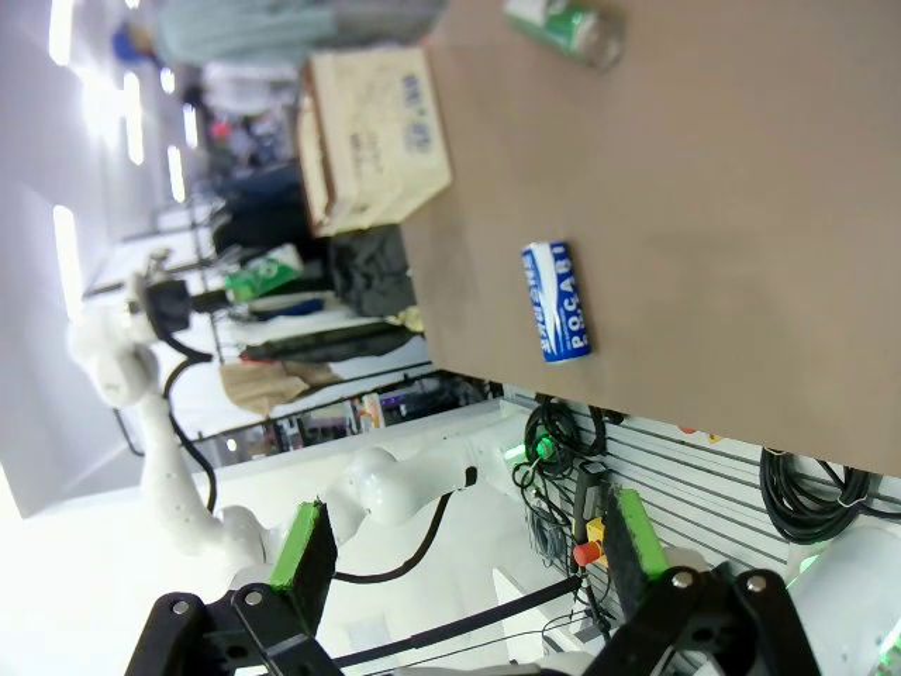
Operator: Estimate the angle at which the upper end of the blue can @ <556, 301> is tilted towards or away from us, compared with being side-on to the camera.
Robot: 0 degrees
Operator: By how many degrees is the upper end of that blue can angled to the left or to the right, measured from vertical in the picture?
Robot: to the left by 12 degrees
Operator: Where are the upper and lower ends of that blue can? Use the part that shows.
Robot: <543, 241> and <568, 361>
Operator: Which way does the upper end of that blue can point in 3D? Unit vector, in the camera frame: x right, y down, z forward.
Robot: [-0.21, -0.98, -0.03]
